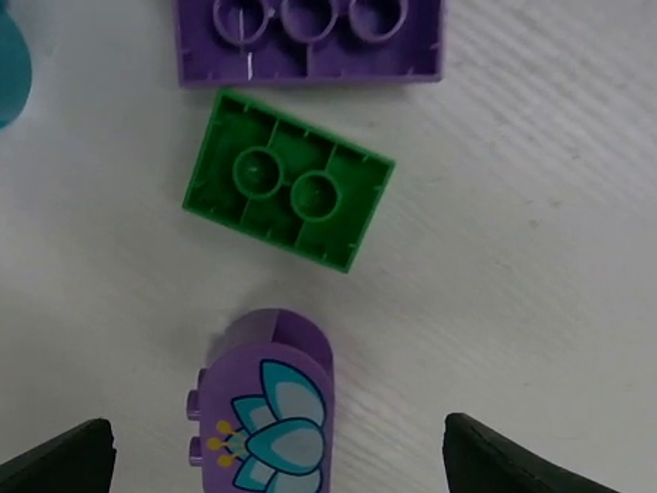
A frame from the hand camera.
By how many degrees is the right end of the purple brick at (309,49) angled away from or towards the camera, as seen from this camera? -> 2° towards the camera
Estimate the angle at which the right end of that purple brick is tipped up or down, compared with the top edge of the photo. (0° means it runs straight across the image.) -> 0°
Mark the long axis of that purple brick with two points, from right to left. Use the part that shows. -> (443,49) and (176,51)
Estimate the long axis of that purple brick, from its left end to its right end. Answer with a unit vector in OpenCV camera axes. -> x=1.00, y=0.02, z=0.00
